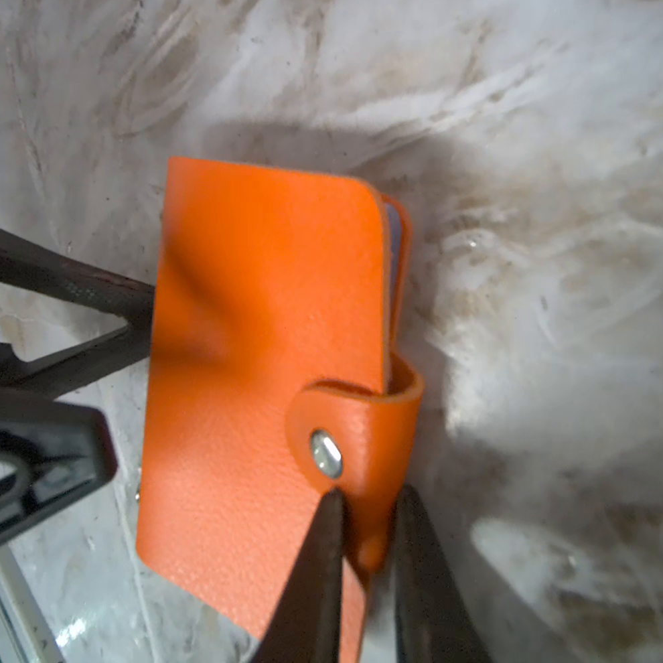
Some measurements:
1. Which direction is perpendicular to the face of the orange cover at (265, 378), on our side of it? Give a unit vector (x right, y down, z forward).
(-0.58, 0.19, -0.79)
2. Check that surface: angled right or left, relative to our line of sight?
Left.
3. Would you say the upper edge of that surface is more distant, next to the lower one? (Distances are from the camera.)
No.
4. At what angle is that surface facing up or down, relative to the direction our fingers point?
Up by 23°.
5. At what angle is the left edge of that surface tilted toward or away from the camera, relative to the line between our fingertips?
Away from the camera by 31°.
